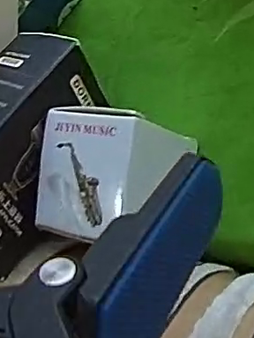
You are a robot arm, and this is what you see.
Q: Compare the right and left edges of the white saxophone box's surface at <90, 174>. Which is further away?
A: Left
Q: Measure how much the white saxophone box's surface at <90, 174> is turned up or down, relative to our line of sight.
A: 11° up
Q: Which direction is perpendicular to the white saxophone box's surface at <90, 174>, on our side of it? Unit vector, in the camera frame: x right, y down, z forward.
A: [-0.59, -0.15, -0.79]
